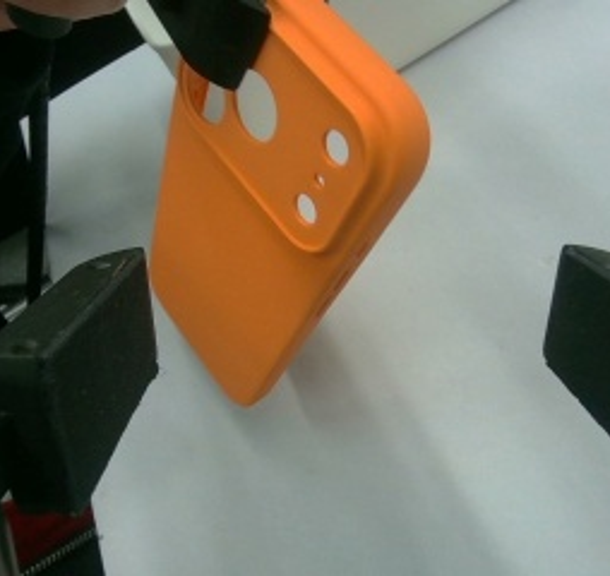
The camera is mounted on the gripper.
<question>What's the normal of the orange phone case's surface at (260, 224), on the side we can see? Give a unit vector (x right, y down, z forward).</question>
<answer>x=-0.70, y=0.41, z=-0.58</answer>
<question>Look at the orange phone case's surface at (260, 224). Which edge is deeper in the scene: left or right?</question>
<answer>the left edge</answer>
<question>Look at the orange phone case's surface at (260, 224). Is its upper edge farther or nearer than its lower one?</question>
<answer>nearer</answer>
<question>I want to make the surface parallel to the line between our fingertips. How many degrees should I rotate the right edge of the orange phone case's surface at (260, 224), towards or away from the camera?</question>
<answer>turn it 44 deg away from the camera</answer>
